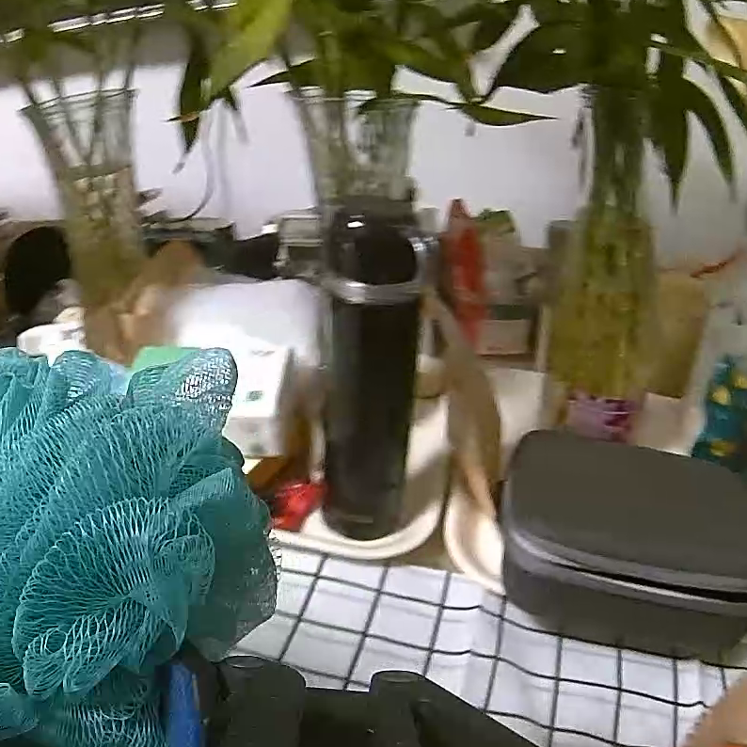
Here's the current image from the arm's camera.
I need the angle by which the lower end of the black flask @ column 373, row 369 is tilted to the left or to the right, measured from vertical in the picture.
3 degrees to the left
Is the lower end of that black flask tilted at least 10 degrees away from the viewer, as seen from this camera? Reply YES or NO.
YES
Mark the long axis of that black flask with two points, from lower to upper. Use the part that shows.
column 356, row 539 and column 376, row 198
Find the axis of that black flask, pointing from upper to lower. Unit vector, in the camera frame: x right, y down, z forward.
x=-0.07, y=0.87, z=0.50
